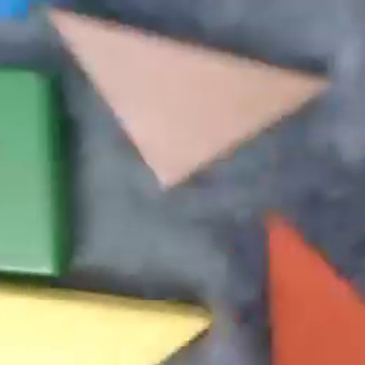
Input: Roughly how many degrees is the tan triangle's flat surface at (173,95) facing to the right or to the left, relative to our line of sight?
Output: Left by 9 degrees.
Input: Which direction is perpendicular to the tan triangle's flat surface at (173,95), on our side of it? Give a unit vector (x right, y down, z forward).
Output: [-0.15, 0.21, -0.97]
